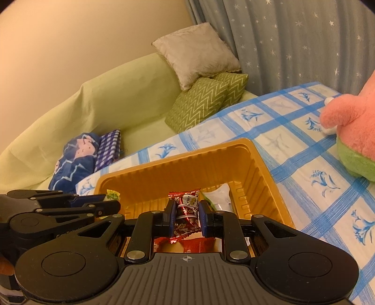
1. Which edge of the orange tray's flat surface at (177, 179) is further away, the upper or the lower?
Lower.
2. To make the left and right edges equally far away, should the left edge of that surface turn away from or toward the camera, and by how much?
Turn it 3° toward the camera.
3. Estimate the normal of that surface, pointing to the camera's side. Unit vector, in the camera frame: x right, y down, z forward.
(0.00, 0.41, -0.91)
